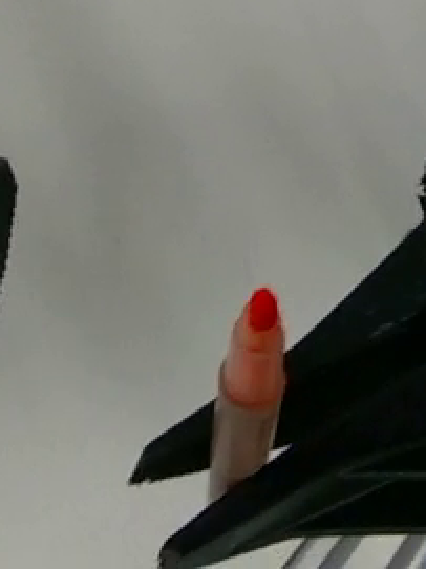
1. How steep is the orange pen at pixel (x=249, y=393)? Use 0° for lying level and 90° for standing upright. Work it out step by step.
Ends: lower (x=224, y=504); upper (x=272, y=289)
Axis, upper to lower (right, down, forward): (-0.09, 0.60, 0.79)
Up: (0.65, -0.17, -0.74)
Result: 49 deg
